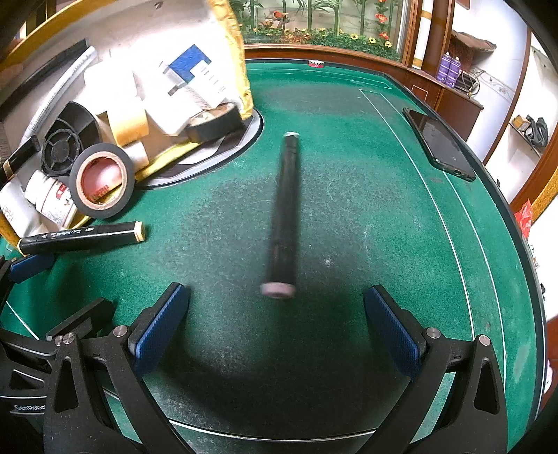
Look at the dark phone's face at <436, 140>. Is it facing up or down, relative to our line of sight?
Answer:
Up
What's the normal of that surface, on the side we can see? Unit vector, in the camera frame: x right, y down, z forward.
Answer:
[0.00, -0.58, -0.82]
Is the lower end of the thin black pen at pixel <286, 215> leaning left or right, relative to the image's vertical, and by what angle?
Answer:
4° left
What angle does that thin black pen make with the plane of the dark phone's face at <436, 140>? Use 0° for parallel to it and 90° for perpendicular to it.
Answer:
1°
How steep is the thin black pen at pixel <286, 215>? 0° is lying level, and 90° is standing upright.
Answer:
0°
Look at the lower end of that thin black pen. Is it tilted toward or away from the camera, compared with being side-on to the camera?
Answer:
Toward
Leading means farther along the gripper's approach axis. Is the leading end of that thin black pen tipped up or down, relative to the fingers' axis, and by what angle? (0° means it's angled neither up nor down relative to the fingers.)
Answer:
41° up
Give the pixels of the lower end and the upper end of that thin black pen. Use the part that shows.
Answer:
<279, 299> and <292, 131>
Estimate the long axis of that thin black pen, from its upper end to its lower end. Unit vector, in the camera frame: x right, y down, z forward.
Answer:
[-0.08, 0.82, -0.57]
